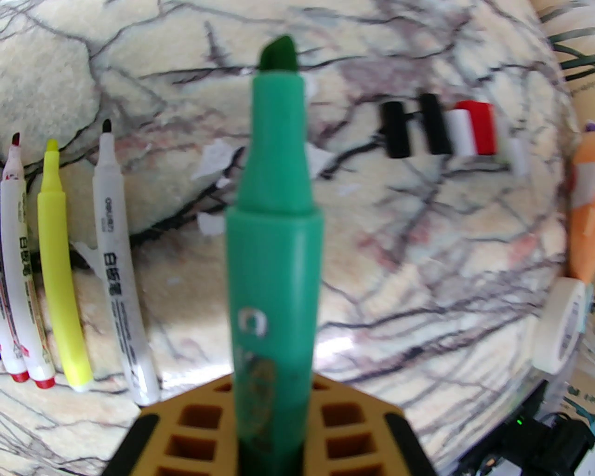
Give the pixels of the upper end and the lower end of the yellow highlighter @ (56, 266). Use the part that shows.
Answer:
(54, 139) and (83, 390)
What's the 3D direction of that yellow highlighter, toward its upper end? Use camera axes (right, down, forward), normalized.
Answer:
(-0.05, -1.00, -0.06)
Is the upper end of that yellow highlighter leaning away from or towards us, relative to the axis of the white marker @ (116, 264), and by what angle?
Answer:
towards by 2°
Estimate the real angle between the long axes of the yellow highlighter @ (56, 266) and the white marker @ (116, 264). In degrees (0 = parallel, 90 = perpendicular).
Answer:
3°
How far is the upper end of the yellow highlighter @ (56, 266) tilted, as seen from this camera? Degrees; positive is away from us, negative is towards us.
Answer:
-7
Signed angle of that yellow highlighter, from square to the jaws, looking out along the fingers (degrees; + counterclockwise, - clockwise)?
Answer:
4
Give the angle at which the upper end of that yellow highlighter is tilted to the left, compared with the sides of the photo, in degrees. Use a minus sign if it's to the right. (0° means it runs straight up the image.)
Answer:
7
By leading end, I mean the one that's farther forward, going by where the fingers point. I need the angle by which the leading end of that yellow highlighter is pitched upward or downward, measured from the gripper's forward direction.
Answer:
up by 64°
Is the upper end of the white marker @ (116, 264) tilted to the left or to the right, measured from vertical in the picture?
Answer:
left
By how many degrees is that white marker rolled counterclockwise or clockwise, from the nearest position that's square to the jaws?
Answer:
CCW by 8°
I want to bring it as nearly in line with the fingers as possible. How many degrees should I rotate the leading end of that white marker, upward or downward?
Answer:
turn it down by 65°
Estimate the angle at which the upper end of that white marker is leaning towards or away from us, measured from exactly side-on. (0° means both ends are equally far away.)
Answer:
towards by 6°
